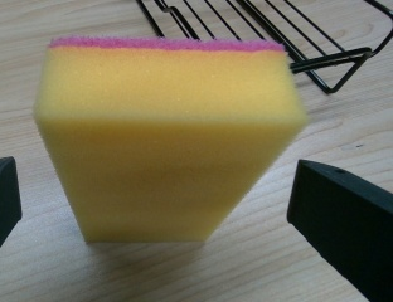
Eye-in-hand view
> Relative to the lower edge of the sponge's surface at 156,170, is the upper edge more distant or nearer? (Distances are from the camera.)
Nearer.
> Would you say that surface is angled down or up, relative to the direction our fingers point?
Down.
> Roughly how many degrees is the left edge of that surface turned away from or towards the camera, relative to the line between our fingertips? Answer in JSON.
{"direction": "towards", "degrees": 1}
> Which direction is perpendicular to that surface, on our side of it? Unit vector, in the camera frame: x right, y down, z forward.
[0.15, 0.83, -0.54]
